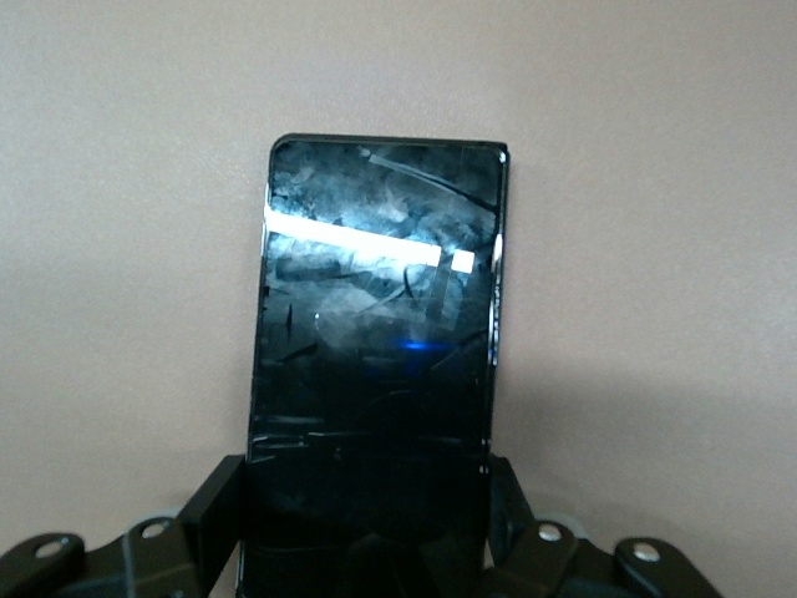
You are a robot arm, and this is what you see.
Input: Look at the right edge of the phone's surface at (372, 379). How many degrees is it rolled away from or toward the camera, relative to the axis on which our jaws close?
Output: 3 deg toward the camera
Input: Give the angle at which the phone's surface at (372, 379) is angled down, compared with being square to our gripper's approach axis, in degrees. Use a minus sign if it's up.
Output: -8
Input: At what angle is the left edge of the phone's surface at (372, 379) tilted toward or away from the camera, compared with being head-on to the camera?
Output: 6 deg away from the camera
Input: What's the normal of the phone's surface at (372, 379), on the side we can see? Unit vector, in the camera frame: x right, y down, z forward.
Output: (-0.05, -0.04, -1.00)
